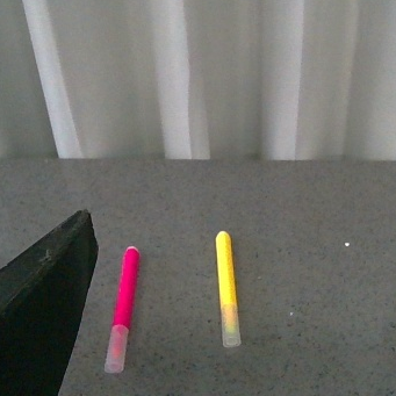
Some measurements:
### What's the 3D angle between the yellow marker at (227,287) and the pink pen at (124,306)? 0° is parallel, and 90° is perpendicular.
4°

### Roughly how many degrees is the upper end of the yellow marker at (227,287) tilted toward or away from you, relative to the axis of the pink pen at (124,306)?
toward by 3°

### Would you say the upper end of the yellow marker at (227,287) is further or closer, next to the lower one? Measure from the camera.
further

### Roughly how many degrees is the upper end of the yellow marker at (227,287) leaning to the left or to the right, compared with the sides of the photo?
left by 5°

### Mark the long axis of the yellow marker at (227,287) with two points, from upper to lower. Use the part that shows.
(222,231) and (232,346)

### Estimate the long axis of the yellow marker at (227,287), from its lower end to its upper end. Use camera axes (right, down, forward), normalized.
(-0.03, -0.71, 0.71)

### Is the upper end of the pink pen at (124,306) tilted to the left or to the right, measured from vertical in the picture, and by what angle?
right by 9°

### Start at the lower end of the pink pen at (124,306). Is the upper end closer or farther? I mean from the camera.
farther

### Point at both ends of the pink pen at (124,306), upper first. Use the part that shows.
(133,246) and (113,372)

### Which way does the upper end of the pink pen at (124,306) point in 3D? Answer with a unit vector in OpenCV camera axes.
(0.00, -0.67, 0.75)

